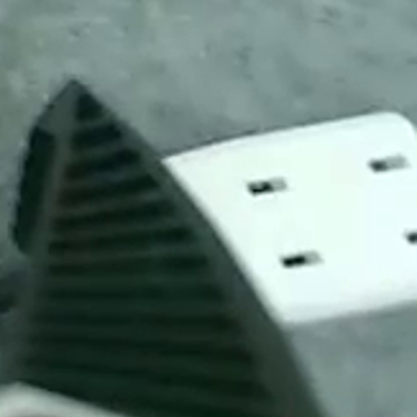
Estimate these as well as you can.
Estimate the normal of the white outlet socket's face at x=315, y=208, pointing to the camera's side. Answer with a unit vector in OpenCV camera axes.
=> (0.42, -0.32, -0.85)
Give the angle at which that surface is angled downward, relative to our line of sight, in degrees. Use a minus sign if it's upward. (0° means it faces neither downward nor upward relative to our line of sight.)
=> -22
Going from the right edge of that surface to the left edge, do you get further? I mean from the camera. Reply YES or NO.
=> NO
